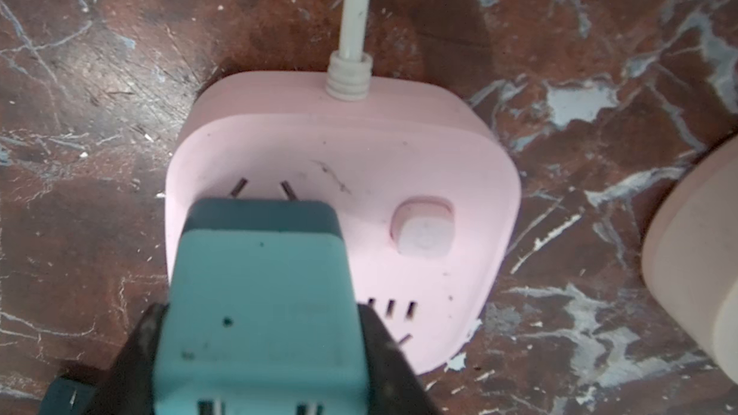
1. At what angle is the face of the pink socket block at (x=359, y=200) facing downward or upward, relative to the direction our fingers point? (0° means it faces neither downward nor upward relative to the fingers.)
Up by 4 degrees
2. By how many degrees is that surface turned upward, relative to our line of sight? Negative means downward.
-37
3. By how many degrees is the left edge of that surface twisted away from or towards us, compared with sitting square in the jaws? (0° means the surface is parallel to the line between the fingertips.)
Away by 4 degrees
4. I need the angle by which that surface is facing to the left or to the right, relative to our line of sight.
Right by 11 degrees
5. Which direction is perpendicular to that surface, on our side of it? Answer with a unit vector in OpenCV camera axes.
(0.17, 0.60, -0.78)
